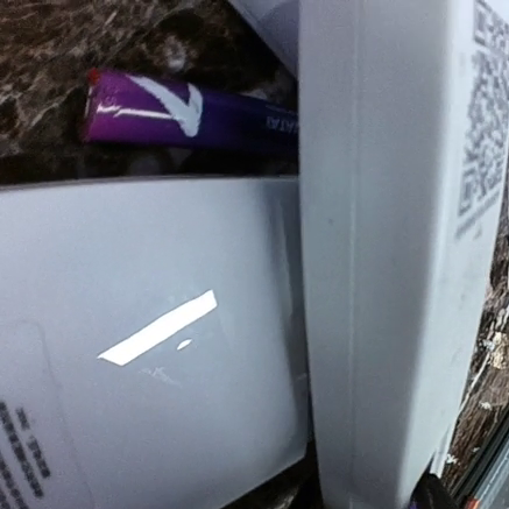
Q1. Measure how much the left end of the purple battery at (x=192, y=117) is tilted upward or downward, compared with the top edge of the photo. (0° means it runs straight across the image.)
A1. up by 7 degrees

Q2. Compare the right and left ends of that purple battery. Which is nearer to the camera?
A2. left

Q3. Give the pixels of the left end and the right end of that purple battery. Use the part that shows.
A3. (x=82, y=106) and (x=301, y=135)

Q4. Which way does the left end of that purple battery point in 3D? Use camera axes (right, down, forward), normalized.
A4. (-0.81, 0.06, -0.58)

